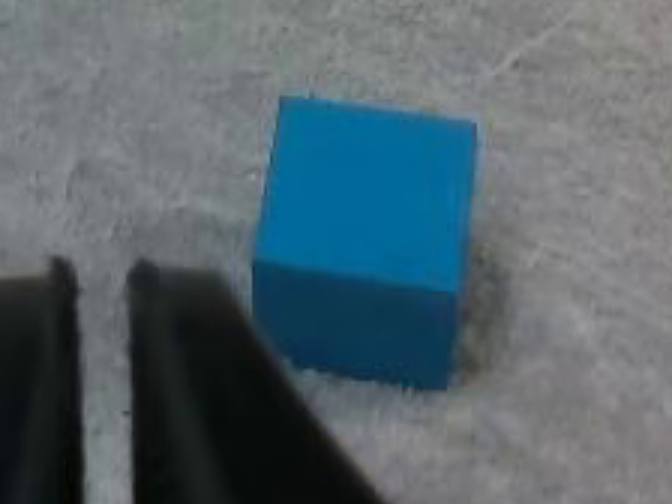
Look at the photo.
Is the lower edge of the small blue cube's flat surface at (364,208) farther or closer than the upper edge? Closer
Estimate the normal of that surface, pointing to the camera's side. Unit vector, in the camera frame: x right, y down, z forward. x=-0.02, y=-0.53, z=-0.85
